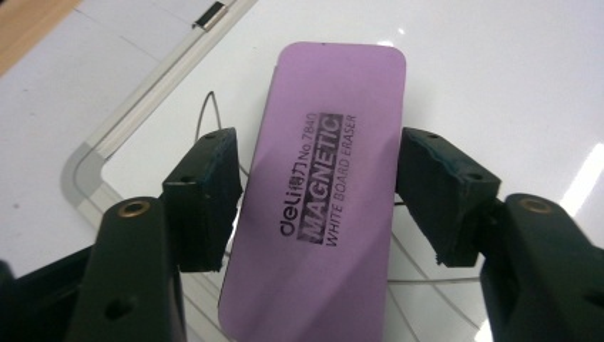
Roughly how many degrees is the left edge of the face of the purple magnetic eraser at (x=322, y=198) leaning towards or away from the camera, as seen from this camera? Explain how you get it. Normal (right, down, forward): (-0.12, -0.31, -0.94)
Result: away by 3°
